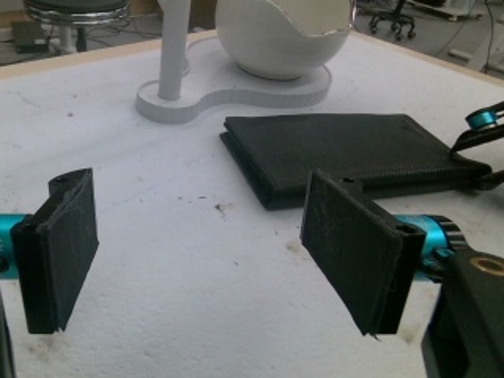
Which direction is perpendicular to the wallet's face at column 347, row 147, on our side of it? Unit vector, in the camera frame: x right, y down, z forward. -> (0.26, -0.74, -0.62)
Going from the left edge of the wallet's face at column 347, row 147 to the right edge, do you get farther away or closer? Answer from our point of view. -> farther away
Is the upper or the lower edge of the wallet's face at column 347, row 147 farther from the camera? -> the upper edge
